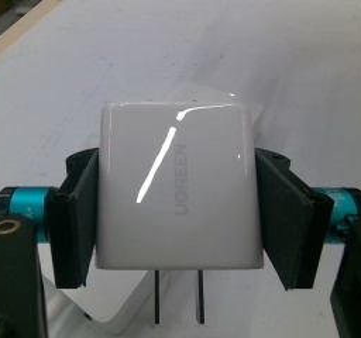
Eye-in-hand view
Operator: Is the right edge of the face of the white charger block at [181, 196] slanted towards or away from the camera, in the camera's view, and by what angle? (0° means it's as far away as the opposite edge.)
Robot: away by 4 degrees
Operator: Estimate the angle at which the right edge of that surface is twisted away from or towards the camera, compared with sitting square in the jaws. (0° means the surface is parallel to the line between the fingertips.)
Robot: towards by 3 degrees
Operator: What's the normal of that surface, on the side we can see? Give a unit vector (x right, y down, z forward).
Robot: (0.06, -0.21, -0.98)
